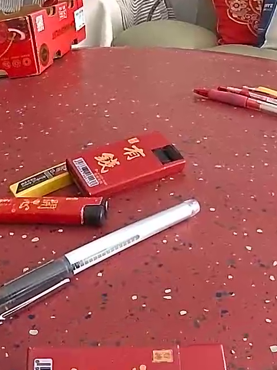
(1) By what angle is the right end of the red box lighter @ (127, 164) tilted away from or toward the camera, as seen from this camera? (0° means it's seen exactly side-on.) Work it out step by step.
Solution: Ends: right (183, 149); left (71, 181)
Axis, left to right (right, down, forward): x=0.87, y=-0.28, z=0.41
Result: 24° away from the camera
